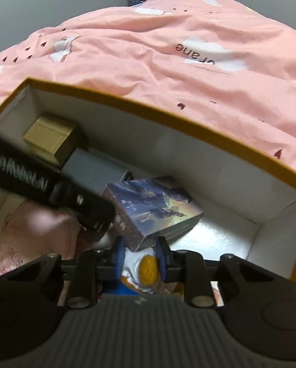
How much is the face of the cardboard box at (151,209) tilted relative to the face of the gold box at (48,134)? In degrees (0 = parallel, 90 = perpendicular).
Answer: 48 deg
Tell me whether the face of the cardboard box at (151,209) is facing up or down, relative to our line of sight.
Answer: up
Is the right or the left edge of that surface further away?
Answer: right
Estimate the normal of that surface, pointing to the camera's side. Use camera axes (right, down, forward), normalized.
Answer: [0.44, -0.79, -0.43]
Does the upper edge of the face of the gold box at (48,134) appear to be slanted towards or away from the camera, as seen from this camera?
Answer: away
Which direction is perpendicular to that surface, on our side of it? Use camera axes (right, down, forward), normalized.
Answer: [-0.02, -0.35, -0.93]
